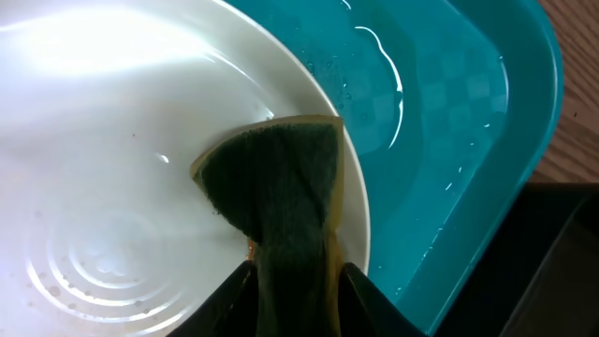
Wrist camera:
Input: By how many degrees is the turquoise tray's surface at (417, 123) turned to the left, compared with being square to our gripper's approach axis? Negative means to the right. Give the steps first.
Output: Normal (right, down, forward): x=0.22, y=0.13, z=-0.97
Fingers: x=0.00, y=-0.42, z=0.91
Result: -13
